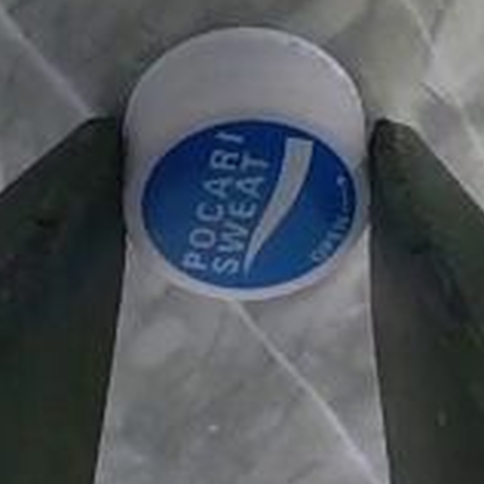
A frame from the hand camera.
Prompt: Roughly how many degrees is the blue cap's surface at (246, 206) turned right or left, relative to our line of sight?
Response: Right by 5 degrees

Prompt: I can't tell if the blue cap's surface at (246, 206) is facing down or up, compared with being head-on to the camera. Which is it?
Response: Down

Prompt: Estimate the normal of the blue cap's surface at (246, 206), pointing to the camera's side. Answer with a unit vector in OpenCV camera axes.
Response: x=0.07, y=0.59, z=-0.81

